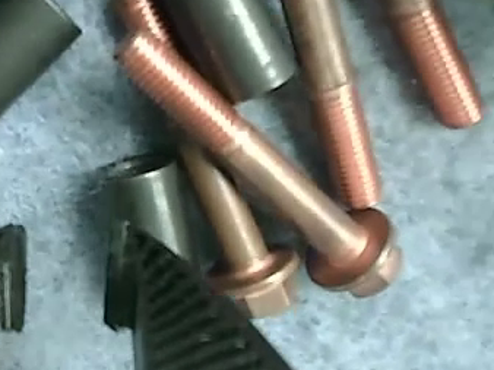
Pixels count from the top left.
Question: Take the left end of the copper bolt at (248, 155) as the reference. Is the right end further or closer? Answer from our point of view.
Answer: Further

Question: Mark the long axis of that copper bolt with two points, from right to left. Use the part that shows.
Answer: (388, 284) and (125, 41)

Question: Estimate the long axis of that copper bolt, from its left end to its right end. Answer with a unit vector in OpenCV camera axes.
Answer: [0.66, 0.62, 0.41]

